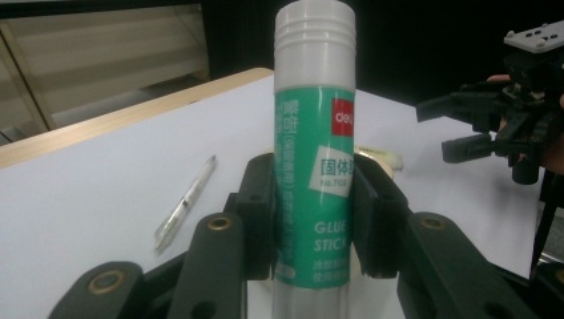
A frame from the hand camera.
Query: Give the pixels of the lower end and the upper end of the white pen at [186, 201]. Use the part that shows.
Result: [154, 251] and [216, 157]
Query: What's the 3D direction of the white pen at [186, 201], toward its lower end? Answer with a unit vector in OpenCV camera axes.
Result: (-0.19, 0.57, -0.80)
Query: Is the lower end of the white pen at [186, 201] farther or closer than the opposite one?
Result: Closer.
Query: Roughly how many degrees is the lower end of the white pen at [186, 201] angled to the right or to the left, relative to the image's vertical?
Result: 33 deg left.
